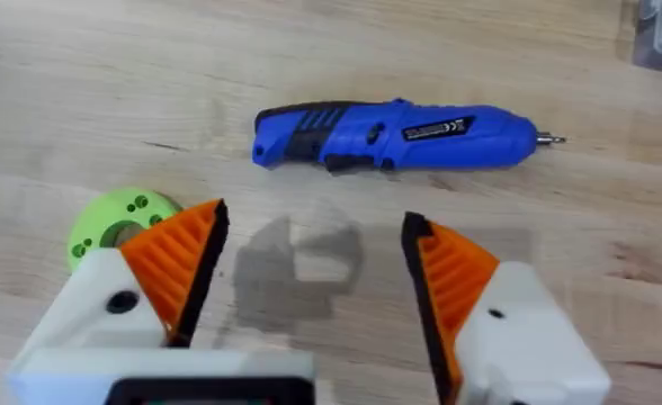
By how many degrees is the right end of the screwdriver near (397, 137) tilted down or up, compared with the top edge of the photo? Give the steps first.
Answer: Ends: right (565, 144); left (252, 130)
Result: Down by 3 degrees.
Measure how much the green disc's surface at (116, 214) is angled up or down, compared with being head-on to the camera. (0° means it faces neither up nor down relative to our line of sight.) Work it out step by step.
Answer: Normal (right, down, forward): x=0.00, y=-0.18, z=-0.98
Result: Up by 10 degrees.
